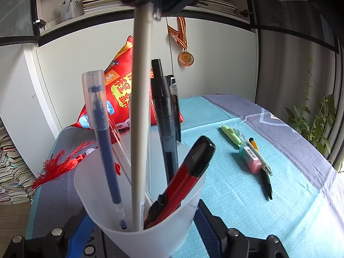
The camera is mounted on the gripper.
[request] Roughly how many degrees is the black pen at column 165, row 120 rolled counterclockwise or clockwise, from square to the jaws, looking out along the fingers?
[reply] 12° counterclockwise
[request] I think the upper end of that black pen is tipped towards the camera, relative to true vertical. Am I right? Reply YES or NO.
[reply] NO
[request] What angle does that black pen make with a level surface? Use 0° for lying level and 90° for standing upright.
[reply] 80°
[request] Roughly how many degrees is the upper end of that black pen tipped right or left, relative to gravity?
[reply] 5° left
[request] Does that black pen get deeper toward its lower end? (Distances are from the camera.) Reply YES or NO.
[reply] YES
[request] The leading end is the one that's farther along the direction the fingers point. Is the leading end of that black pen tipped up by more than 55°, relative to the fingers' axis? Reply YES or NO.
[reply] NO
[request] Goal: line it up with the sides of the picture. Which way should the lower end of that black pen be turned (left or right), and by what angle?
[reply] Turn it 9° left
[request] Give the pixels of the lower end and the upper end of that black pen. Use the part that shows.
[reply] column 173, row 183 and column 154, row 59
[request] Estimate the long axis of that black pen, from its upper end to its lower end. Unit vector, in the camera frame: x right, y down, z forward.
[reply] x=0.12, y=0.93, z=0.36
